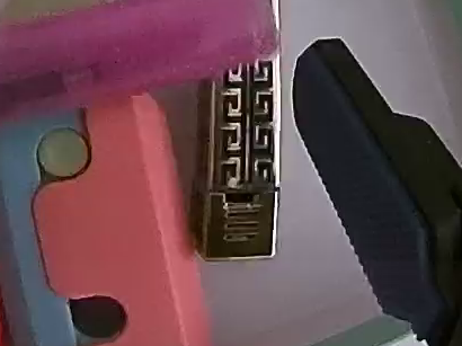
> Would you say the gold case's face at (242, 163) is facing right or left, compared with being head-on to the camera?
Right
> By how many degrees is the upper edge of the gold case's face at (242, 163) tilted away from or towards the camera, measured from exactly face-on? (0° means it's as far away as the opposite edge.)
6 deg towards
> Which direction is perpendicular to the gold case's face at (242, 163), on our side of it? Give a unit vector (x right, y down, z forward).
x=0.29, y=0.11, z=-0.95
